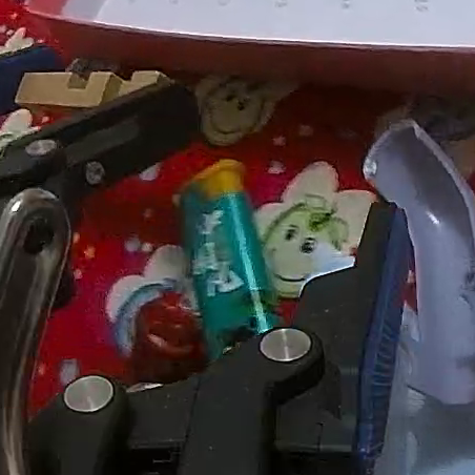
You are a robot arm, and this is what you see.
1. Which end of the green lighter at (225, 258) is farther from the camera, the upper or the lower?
upper
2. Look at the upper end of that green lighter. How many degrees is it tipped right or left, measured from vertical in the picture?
13 degrees left
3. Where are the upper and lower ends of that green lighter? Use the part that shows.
(206, 162) and (249, 354)
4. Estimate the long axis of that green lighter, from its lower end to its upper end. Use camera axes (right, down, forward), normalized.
x=-0.18, y=-0.81, z=0.56
